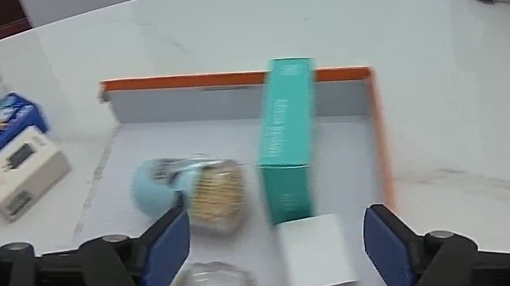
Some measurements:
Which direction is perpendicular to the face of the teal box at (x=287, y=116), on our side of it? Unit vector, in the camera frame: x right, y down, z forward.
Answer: (-0.14, -0.67, -0.73)
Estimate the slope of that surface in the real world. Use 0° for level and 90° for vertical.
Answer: 1 degree
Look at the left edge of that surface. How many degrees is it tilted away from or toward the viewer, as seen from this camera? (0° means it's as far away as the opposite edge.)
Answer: Away from the viewer by 8 degrees
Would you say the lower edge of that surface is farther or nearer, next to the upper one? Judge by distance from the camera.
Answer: Nearer
